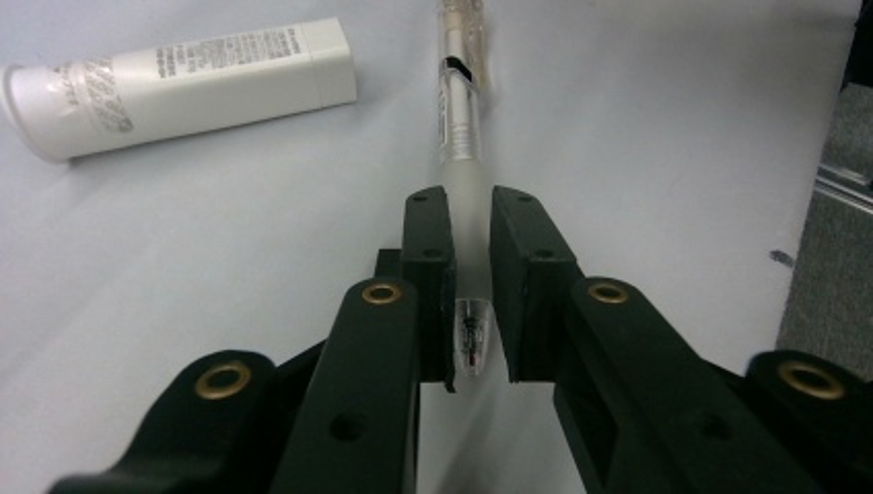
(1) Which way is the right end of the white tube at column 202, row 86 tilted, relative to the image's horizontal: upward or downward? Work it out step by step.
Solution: Ends: right column 351, row 55; left column 12, row 125
Result: Up.
